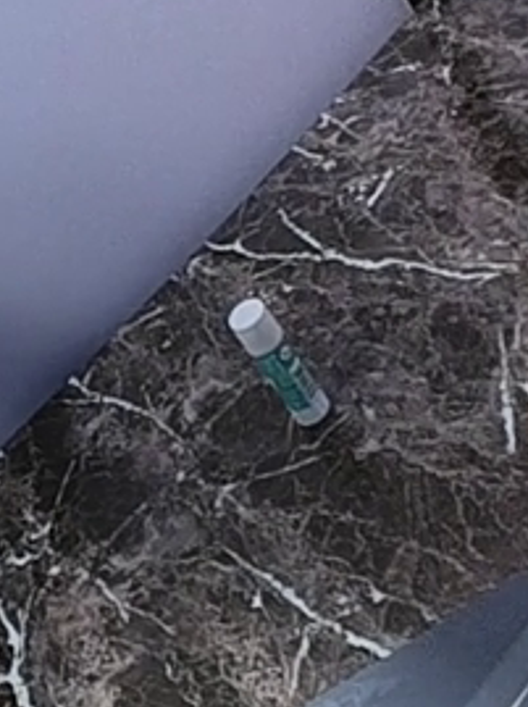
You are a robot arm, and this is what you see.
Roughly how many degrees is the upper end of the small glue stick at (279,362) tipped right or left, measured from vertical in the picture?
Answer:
Left by 35°
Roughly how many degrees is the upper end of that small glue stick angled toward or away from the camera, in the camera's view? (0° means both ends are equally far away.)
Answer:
Toward the camera by 39°
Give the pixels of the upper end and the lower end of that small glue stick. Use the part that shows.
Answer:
(238,304) and (319,422)
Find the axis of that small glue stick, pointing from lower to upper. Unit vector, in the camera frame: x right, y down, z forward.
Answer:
x=-0.47, y=-0.64, z=-0.61
